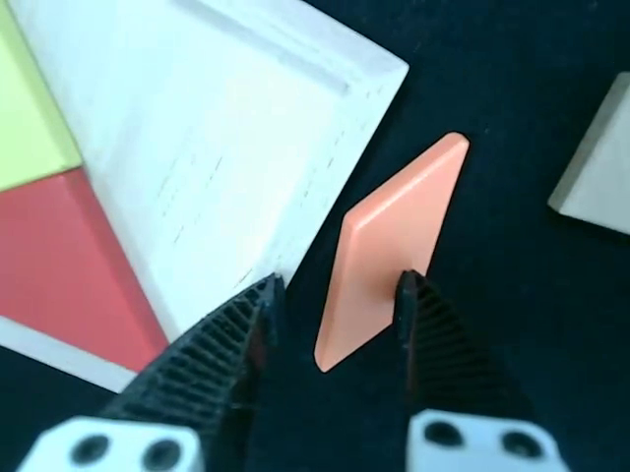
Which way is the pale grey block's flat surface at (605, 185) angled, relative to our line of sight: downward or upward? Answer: Down.
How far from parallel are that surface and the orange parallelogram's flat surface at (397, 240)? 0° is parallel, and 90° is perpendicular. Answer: 19°.
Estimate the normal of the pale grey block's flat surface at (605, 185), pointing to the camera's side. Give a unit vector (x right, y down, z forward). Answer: [-0.06, 0.36, -0.93]
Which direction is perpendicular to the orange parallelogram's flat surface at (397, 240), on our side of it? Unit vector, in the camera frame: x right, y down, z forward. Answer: [0.25, 0.46, -0.85]
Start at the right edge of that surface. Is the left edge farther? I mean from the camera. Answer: No.
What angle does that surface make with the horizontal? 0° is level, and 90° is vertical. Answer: 15°.
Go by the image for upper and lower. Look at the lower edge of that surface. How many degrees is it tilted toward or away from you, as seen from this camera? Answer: Away by 31°.
